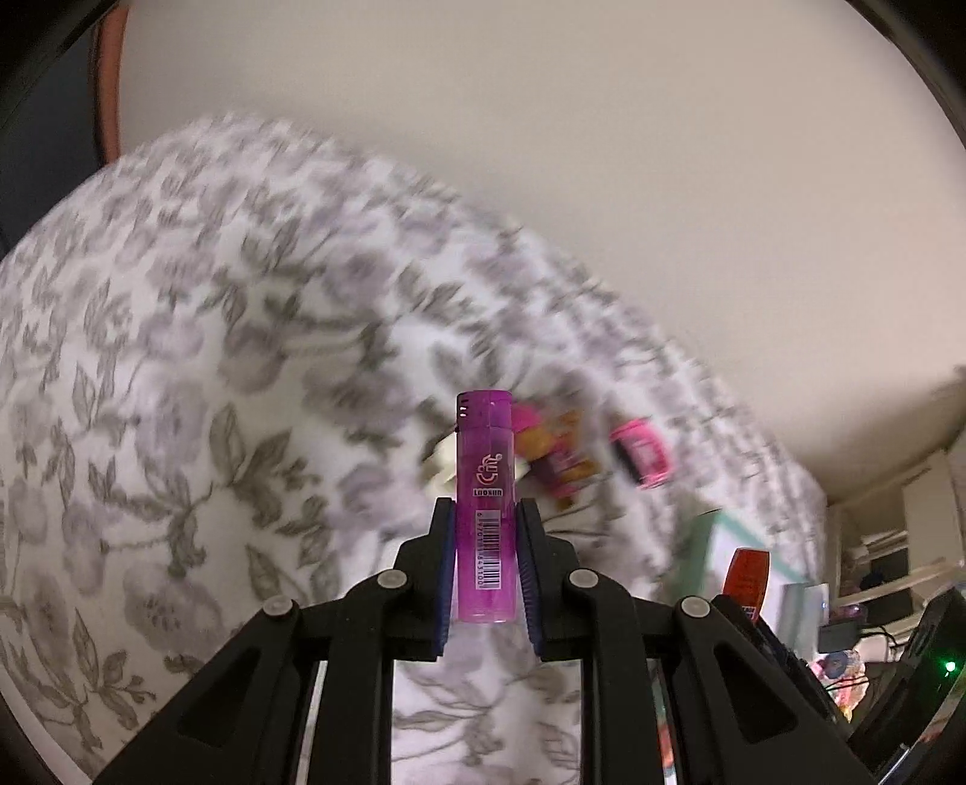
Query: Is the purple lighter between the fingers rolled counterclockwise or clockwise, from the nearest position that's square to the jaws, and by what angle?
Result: CCW by 1 degree
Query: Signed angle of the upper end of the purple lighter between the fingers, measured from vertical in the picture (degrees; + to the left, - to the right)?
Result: 1
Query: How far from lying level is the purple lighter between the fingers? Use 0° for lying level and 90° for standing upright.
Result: 11 degrees
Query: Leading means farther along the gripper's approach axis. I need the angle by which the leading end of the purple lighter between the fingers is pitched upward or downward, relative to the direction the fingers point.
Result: up by 60 degrees
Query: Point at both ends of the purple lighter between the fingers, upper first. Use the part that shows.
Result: (482, 390) and (486, 622)
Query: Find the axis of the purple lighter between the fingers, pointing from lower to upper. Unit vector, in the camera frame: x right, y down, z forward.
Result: [-0.02, -0.95, 0.31]
